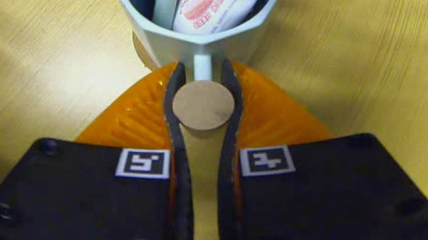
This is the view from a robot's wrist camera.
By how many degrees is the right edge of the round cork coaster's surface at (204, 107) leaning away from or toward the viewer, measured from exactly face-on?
Toward by 6 degrees.
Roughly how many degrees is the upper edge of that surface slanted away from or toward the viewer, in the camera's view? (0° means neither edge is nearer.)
Away by 14 degrees.
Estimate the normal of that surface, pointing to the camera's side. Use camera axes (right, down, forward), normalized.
(-0.07, -0.19, -0.98)
